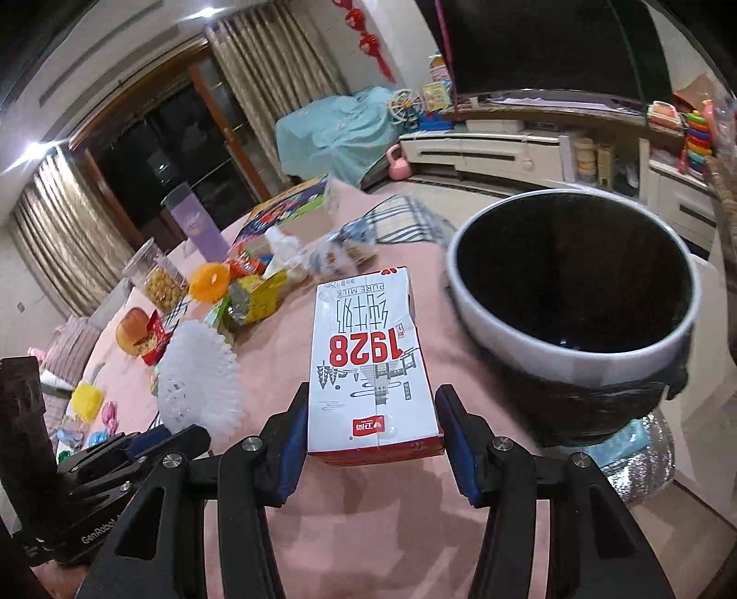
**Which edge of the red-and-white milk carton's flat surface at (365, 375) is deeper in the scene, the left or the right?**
left

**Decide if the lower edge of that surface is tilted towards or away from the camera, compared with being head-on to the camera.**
towards

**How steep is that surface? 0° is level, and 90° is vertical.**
14°

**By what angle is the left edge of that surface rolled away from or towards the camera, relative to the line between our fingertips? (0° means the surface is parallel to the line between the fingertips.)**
away by 11°

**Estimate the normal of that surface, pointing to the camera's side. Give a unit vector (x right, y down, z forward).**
x=-0.21, y=-0.65, z=-0.73

